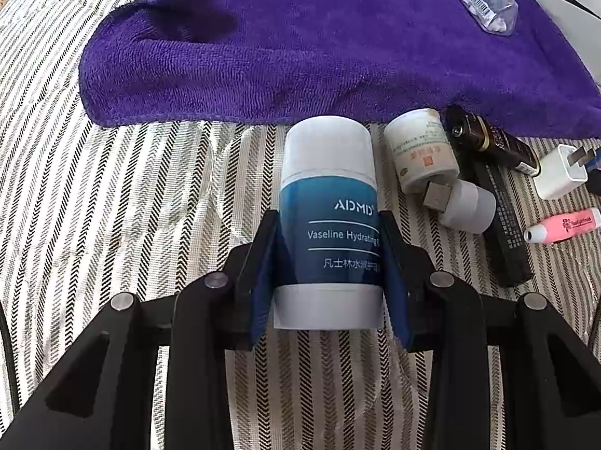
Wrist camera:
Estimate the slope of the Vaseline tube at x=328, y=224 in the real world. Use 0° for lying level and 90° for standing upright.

3°

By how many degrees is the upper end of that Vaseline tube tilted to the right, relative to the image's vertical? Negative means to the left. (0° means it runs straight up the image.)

-2

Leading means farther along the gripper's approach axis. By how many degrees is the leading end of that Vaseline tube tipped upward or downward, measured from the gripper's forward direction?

41° upward

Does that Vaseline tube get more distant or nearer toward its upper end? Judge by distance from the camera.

more distant

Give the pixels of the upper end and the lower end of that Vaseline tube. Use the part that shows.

x=325, y=116 and x=332, y=331

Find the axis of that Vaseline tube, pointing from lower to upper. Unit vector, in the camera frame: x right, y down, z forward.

[0.01, -0.95, 0.32]

